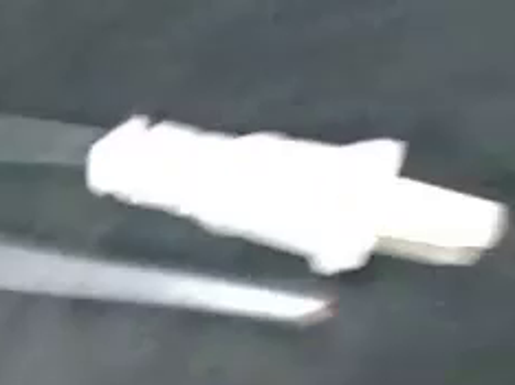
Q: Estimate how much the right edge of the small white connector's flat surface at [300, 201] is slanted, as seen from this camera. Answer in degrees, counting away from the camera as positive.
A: 4
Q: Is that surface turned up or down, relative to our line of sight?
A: Down.
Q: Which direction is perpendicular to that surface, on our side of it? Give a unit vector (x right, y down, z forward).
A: x=0.03, y=0.24, z=-0.97
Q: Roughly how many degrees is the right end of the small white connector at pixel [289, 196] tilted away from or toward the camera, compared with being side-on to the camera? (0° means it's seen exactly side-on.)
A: 7 degrees away.
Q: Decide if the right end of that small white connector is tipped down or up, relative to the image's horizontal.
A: Down.
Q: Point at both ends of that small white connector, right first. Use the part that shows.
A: [500, 241] and [87, 153]
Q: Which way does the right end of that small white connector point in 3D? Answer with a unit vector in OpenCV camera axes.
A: x=0.97, y=0.22, z=0.09
